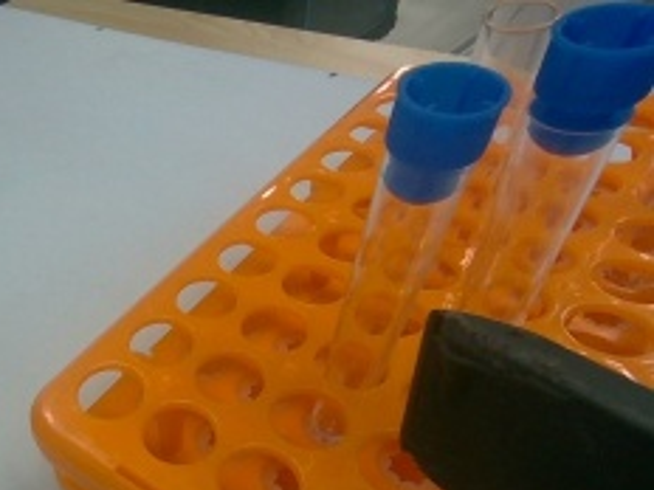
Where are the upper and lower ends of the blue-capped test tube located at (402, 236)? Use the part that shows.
(463, 63) and (349, 387)
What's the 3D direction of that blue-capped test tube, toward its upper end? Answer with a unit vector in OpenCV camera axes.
[0.12, -0.68, -0.72]
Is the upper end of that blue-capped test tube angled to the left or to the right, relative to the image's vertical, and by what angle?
19° to the right.
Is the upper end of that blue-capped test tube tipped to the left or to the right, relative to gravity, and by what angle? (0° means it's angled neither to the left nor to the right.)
2° to the right.
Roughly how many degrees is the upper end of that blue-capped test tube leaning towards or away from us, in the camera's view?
47° towards us.
